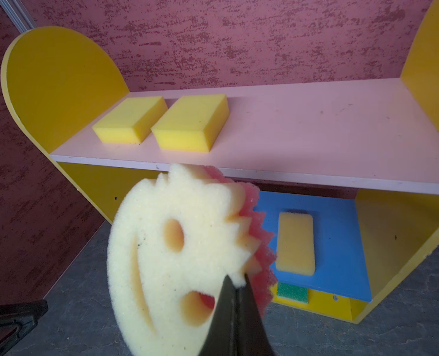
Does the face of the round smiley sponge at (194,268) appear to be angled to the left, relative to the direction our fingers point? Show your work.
Normal (right, down, forward): (-0.60, 0.00, -0.80)
Fingers: (0.05, -0.47, 0.88)
Result: yes
